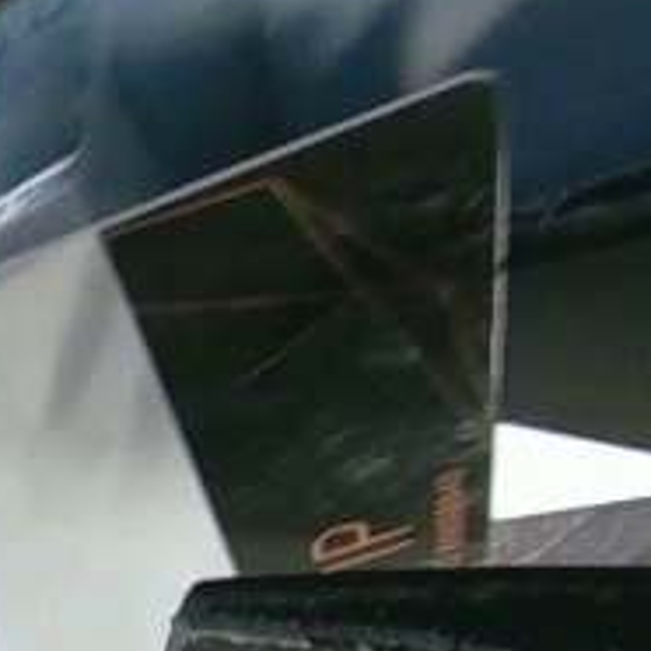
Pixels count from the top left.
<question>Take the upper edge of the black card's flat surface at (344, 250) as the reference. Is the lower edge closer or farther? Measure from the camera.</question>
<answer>Farther</answer>
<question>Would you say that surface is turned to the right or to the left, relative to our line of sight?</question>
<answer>To the right</answer>
